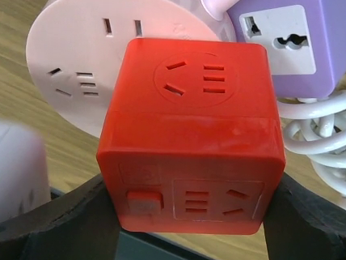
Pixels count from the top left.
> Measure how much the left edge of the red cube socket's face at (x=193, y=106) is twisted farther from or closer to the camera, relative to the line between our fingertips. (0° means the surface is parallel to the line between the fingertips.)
Closer to the camera by 4°.
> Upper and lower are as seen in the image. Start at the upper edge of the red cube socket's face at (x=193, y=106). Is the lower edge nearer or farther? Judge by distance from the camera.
Nearer.
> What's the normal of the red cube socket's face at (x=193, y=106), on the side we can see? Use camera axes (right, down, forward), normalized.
(-0.02, -0.60, -0.80)
